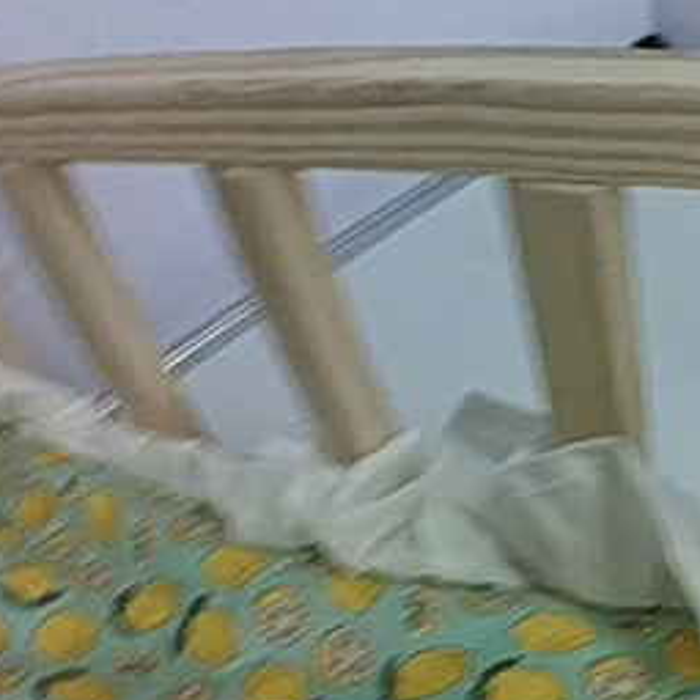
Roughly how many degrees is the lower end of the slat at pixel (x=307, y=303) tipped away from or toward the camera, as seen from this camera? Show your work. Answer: Ends: lower (x=372, y=450); upper (x=247, y=153)
Axis, upper to lower (right, down, forward): [0.30, 0.72, 0.62]
Result: Away from the camera by 36 degrees.
